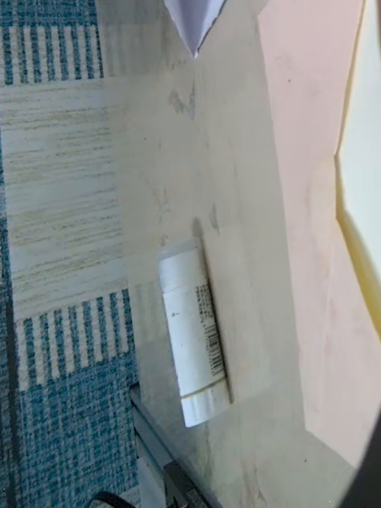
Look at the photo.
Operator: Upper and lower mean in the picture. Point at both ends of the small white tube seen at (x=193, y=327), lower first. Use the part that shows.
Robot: (x=211, y=417) and (x=176, y=245)
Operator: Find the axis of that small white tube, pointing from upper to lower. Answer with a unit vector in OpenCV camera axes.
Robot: [0.27, 0.96, -0.09]
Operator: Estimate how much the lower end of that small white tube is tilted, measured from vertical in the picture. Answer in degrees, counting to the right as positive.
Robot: 11
